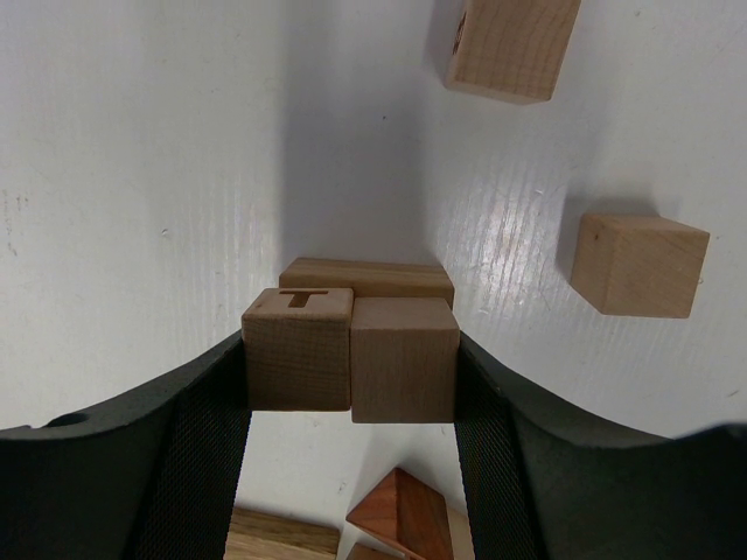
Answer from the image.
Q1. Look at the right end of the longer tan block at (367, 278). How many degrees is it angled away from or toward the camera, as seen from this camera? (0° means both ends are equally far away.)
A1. 6° toward.

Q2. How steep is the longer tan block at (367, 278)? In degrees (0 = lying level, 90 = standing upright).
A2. 5°.

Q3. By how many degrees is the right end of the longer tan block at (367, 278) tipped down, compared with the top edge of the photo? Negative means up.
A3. 6

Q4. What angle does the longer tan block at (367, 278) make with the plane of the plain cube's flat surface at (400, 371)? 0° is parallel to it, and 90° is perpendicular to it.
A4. 6°.

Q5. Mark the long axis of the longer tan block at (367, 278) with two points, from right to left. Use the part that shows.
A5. (454, 287) and (280, 269)

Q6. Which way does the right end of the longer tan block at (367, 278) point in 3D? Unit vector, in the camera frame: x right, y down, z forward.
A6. [0.99, 0.10, -0.09]

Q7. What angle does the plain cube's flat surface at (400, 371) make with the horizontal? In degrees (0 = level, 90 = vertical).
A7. 6°.

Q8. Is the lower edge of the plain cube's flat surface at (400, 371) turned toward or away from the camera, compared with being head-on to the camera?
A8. Away.

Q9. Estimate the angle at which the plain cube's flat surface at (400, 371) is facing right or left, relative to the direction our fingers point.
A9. 0°.

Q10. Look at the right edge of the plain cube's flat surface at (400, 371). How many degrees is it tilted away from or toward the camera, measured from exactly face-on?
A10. 3° away.

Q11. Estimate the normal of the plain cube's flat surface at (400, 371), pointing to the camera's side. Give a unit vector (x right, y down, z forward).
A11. [0.00, 0.23, -0.97]

